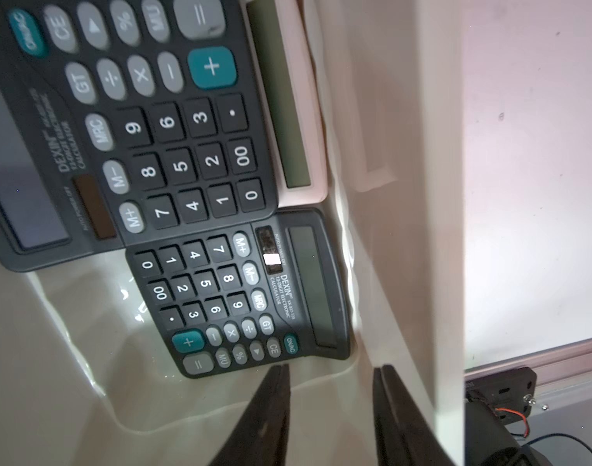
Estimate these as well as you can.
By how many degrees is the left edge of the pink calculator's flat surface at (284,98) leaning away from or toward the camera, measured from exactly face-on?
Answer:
away by 6°
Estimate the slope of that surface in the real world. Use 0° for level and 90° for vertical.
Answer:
7°
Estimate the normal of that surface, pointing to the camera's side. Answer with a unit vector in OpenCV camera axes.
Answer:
[-0.07, 0.35, -0.94]
